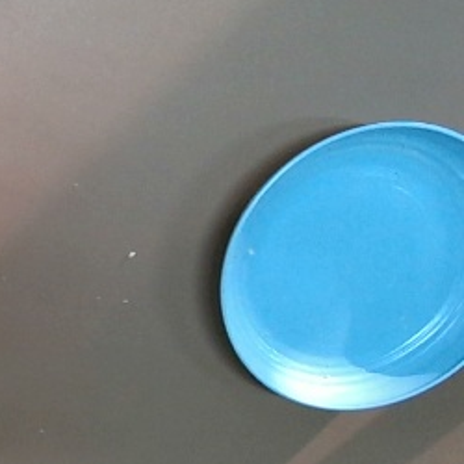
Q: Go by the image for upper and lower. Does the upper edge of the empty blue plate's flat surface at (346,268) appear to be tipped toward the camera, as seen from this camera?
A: yes
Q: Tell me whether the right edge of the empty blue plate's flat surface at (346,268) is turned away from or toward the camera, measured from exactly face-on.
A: away from the camera
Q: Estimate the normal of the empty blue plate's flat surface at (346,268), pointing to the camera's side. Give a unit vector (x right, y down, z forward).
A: [0.45, 0.24, -0.86]
